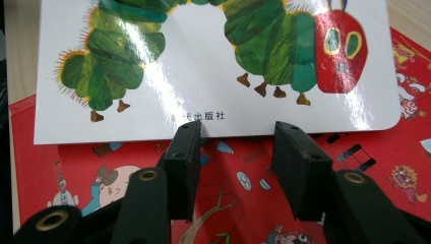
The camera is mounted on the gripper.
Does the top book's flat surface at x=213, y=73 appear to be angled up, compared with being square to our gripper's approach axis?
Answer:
Yep.
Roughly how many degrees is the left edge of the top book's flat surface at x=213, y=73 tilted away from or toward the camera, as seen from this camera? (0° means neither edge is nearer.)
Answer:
2 degrees away.
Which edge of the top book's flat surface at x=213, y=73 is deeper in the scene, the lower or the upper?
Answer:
Upper.
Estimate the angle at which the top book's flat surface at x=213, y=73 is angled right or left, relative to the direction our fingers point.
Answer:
2 degrees left.
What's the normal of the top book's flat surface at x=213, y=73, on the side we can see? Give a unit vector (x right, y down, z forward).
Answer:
x=-0.03, y=-0.08, z=-1.00
